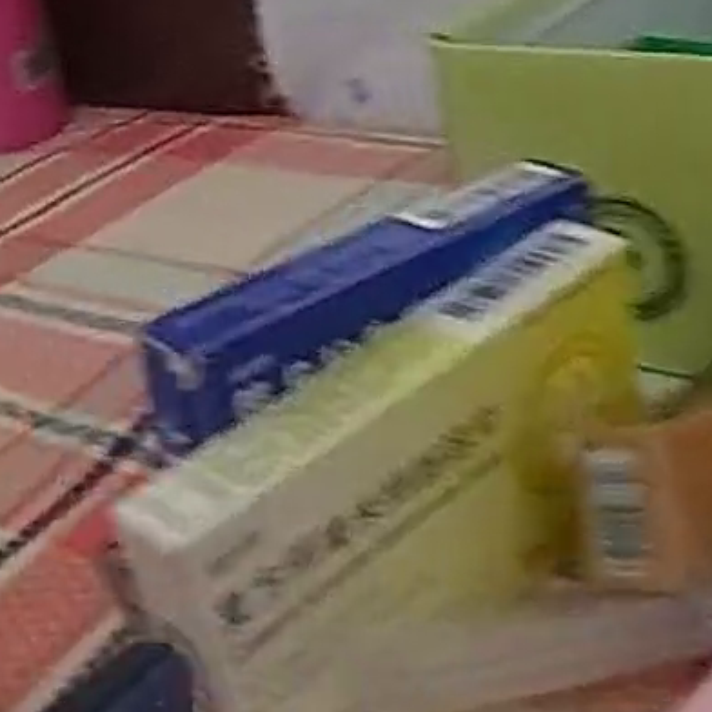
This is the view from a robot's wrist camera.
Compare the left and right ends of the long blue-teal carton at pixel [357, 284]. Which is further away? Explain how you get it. Ends: right [573, 162]; left [143, 407]
Axis, left to right (right, down, forward): [0.70, -0.43, 0.57]
Result: The right end
